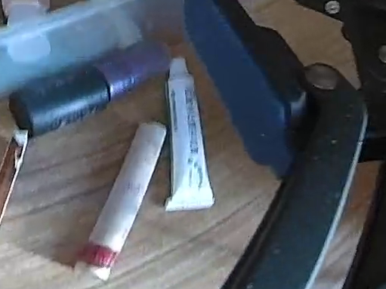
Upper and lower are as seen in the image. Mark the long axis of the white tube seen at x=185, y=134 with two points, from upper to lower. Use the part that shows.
x=176, y=58 and x=192, y=210
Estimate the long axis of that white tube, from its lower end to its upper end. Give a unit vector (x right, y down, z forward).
x=-0.14, y=-0.94, z=0.30
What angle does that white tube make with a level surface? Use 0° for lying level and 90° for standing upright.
1°
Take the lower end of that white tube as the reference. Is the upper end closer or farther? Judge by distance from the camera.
farther
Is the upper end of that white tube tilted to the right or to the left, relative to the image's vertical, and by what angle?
6° left
